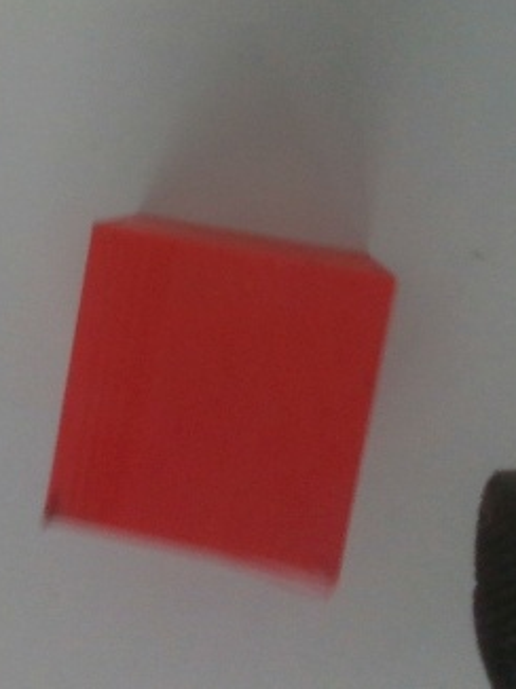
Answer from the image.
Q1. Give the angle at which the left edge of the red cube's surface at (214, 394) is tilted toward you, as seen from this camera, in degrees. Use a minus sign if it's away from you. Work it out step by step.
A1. Normal (right, down, forward): x=-0.05, y=0.11, z=-0.99
Result: -6

